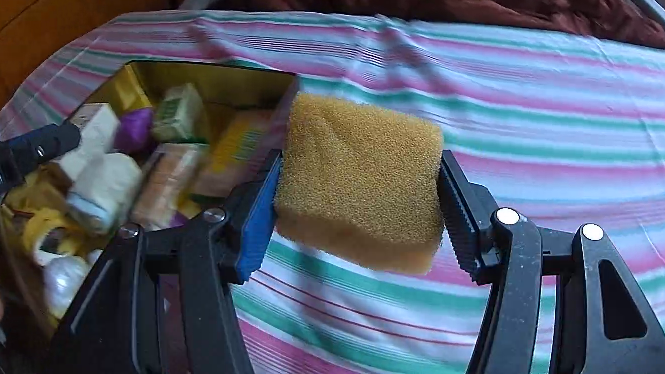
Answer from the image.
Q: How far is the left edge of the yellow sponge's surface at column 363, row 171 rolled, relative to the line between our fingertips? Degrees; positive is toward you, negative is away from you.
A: 1
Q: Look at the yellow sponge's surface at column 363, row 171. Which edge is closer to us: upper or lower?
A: Lower.
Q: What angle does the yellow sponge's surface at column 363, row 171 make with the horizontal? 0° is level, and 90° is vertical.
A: 12 deg.
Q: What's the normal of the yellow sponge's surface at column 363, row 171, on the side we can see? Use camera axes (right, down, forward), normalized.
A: x=-0.05, y=-0.38, z=-0.92
